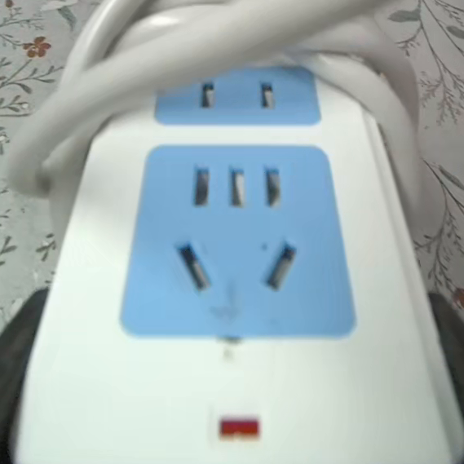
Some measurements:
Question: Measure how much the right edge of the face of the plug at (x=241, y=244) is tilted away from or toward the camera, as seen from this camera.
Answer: away from the camera by 3°

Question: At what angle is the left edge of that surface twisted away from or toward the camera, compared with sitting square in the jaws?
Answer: toward the camera by 2°

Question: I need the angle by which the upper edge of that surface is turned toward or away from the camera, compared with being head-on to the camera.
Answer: away from the camera by 32°

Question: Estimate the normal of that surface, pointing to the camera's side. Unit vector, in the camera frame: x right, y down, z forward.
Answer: (0.02, -0.54, -0.84)

